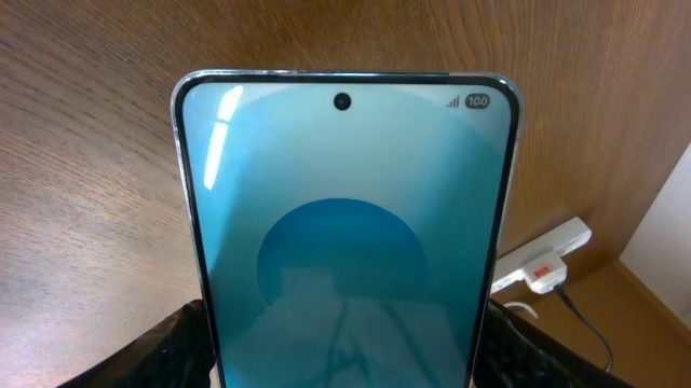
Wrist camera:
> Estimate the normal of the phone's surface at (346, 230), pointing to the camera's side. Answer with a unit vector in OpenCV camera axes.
(-0.02, 0.40, -0.92)
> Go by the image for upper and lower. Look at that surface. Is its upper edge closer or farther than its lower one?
Closer
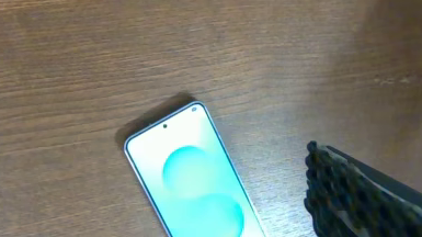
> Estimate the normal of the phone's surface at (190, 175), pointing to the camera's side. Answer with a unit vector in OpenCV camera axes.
(0.36, 0.24, -0.90)
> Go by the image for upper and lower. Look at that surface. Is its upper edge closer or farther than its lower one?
Closer
